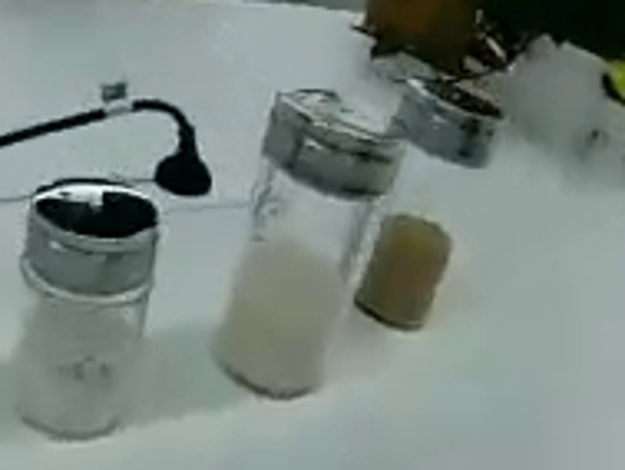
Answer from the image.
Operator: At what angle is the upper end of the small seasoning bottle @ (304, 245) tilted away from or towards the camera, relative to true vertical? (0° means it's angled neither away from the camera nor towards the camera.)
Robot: 0°
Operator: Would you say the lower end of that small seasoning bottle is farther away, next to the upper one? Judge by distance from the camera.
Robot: yes
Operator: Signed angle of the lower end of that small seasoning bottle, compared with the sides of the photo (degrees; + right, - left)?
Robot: -17
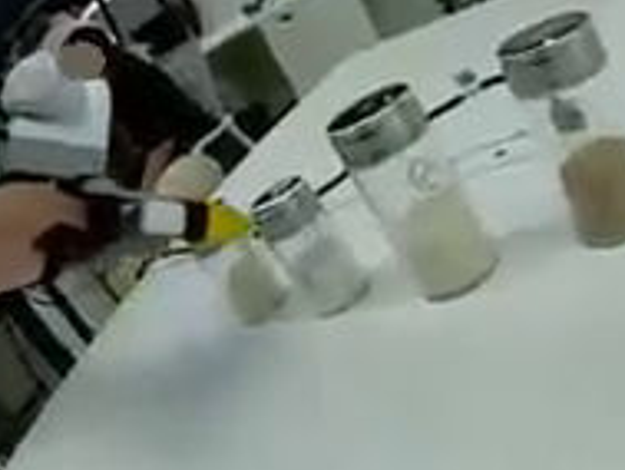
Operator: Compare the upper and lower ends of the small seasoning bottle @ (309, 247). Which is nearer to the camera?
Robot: the upper end
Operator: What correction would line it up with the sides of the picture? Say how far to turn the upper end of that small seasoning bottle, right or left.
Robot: turn it right by 32°
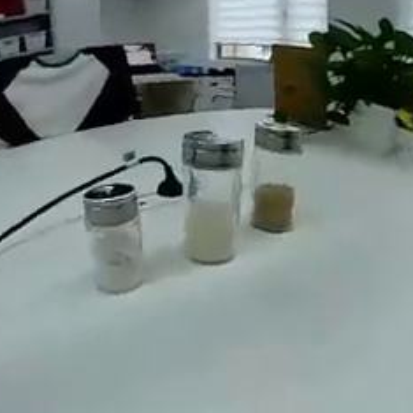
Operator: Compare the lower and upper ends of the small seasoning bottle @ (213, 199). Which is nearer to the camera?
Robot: the upper end
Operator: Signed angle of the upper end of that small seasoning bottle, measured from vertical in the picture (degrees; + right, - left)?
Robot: 5
